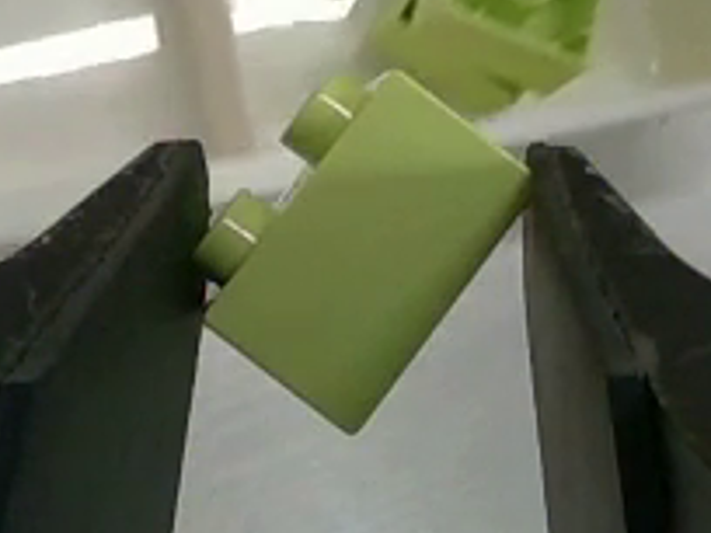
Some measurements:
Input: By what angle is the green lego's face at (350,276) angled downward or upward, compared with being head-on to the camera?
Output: down by 8°
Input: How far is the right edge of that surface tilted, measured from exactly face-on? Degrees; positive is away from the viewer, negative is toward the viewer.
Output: 1
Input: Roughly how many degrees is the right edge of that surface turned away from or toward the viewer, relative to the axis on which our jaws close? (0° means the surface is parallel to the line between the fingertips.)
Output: away by 5°
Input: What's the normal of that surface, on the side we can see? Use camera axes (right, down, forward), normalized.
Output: (0.03, 0.14, -0.99)
